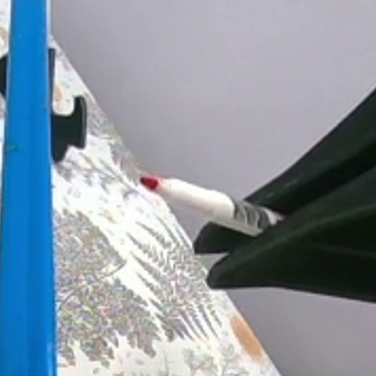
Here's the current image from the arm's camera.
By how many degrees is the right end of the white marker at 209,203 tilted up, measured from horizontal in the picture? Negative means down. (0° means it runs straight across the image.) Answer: -20
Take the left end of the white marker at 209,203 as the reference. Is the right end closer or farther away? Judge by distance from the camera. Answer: Farther away
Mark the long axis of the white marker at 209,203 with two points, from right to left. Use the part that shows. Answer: 278,229 and 140,178
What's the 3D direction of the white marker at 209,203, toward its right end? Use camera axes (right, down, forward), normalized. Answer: (0.65, 0.25, 0.72)
